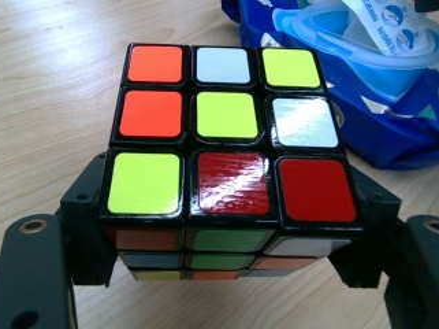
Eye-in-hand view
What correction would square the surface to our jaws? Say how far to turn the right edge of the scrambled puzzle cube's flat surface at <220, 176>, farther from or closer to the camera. turn it 1 deg closer to the camera
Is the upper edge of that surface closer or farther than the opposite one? farther
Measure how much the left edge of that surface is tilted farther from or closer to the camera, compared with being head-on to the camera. 8 deg closer to the camera
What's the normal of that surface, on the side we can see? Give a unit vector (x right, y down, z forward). x=0.12, y=-0.46, z=-0.88
